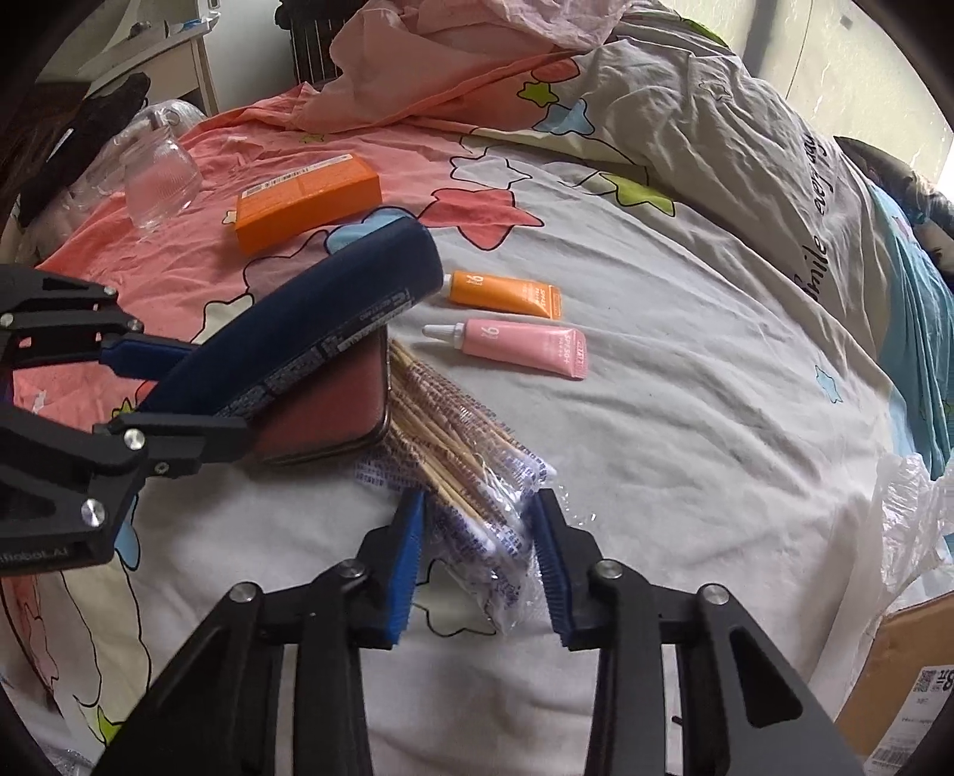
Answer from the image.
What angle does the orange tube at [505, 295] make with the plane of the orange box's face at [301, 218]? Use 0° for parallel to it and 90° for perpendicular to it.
28°.
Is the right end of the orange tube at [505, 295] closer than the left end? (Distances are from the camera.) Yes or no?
No.
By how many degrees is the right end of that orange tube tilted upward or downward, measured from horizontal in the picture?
7° down.
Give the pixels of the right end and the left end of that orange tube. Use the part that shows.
[563, 303] and [447, 288]
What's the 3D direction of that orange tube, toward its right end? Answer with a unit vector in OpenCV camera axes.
[0.99, 0.08, 0.13]
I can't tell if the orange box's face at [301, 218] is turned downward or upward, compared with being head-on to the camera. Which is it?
Down.
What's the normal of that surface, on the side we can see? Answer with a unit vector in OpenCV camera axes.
[0.49, 0.70, -0.52]
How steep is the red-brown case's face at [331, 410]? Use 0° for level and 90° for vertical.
11°.
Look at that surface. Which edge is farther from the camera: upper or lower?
Upper.
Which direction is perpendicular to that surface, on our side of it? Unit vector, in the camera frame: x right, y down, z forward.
[0.05, -0.35, -0.94]
